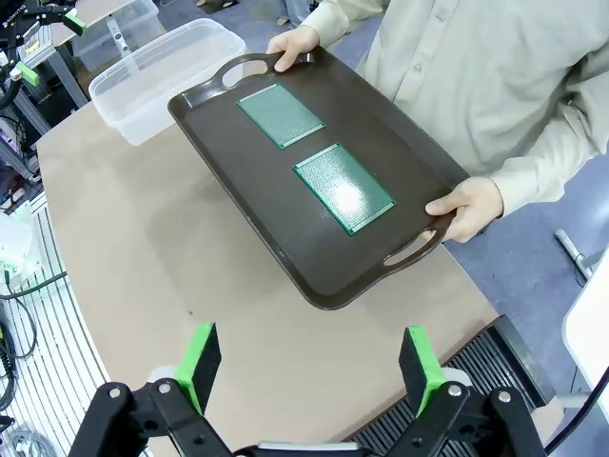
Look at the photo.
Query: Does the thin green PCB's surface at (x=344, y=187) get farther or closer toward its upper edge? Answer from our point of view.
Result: Farther
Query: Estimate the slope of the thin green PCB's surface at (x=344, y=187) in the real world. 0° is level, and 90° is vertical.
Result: 2°
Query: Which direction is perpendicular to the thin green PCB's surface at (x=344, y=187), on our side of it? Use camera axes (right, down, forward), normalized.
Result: [0.04, -0.42, -0.90]
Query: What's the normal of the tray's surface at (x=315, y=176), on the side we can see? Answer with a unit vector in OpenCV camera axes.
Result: [0.04, -0.42, -0.91]
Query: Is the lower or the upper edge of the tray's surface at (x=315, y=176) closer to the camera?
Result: Lower
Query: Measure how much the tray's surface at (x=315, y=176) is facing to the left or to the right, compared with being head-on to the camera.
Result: 5° right
